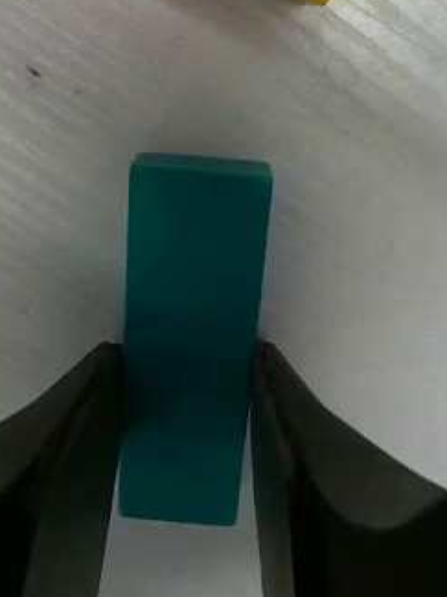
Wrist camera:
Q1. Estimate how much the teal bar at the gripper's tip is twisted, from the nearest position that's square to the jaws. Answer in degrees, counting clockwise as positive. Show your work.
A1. Ends: upper <214, 158>; lower <172, 521>
Axis, lower to upper (right, down, forward): [0.12, -0.92, -0.36]
Fingers: [0.00, -0.79, 0.61]
Result: 7

